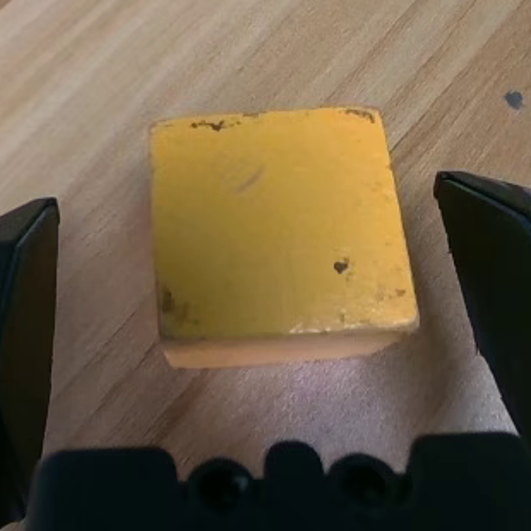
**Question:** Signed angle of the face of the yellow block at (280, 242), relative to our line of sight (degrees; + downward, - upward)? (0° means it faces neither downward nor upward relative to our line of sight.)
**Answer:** -16

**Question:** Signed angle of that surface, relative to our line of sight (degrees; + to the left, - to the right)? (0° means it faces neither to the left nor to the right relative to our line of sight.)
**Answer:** -4

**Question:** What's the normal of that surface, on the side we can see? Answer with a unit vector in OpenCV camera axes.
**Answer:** [0.05, -0.25, -0.97]

